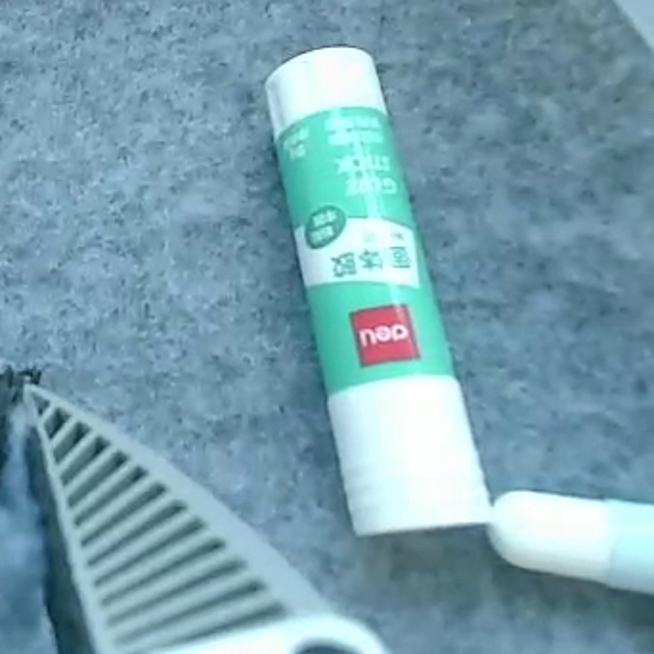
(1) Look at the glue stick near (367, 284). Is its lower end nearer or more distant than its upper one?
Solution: nearer
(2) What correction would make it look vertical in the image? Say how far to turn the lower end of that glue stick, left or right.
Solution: turn it left by 13°
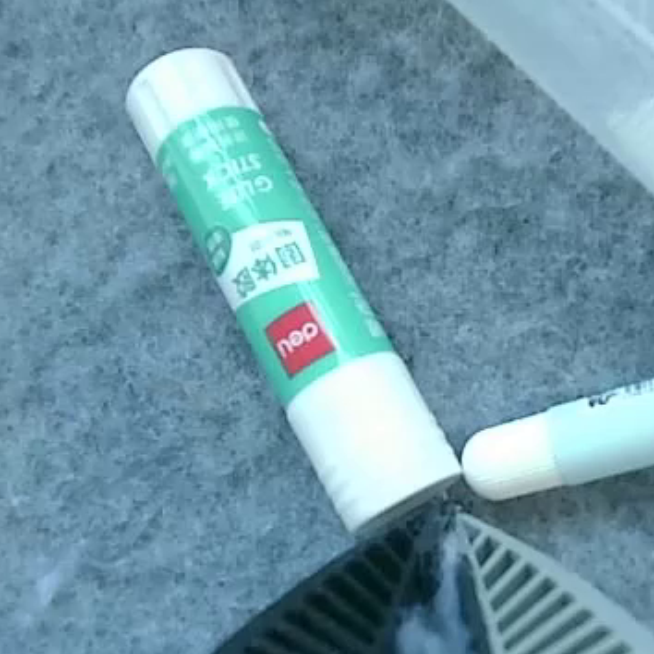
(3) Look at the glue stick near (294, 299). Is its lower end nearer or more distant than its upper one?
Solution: nearer
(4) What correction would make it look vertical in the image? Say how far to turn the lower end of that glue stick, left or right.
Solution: turn it left by 28°
